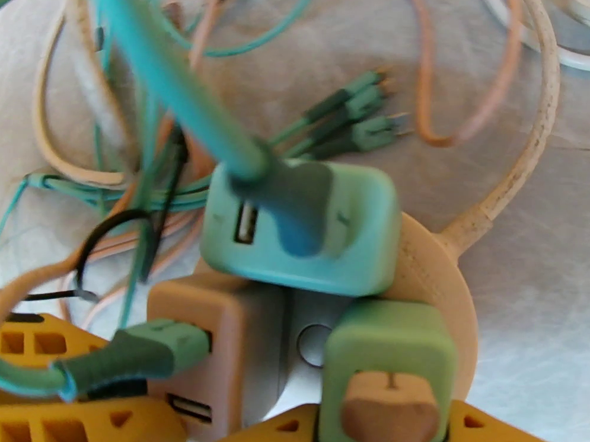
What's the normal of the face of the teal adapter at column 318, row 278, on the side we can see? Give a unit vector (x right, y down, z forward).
[-0.25, -0.10, -0.96]
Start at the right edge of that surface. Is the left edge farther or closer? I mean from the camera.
Farther.
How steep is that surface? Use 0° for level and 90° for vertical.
3°.
